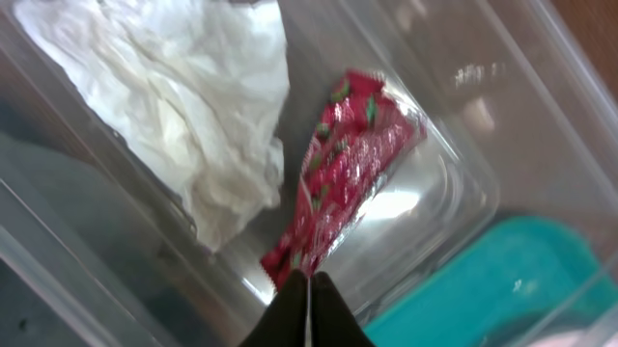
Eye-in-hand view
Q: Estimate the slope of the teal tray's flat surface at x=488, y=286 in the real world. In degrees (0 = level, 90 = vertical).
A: 1°
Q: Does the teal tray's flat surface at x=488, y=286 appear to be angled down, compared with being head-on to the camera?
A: yes
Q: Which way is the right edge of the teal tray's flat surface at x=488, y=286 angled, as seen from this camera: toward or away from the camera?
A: away
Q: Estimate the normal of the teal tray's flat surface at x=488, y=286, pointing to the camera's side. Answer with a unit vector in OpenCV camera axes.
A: x=0.08, y=0.09, z=-0.99
